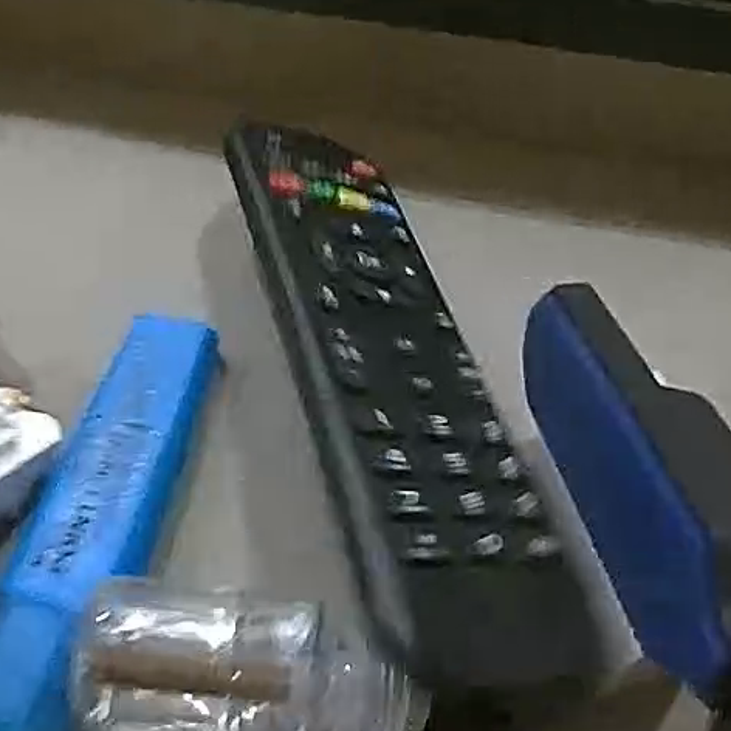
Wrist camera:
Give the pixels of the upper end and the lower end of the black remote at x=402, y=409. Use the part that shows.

x=284, y=105 and x=514, y=709

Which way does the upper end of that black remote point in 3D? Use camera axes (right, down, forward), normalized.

(-0.27, -0.73, 0.63)

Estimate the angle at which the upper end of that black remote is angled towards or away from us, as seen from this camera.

41 degrees away from us

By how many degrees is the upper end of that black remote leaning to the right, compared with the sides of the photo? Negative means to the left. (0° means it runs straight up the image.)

-21

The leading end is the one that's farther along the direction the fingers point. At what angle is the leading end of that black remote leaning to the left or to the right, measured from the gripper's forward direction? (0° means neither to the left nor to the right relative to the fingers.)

9 degrees to the left

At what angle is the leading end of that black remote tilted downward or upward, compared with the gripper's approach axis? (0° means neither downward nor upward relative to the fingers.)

14 degrees upward

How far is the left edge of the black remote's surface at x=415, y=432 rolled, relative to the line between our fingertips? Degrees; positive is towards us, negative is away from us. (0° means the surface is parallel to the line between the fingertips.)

12

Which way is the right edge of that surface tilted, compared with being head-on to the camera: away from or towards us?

Away from us

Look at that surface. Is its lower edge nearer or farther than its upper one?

Nearer

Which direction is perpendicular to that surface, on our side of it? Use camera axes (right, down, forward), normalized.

(0.29, -0.68, -0.67)

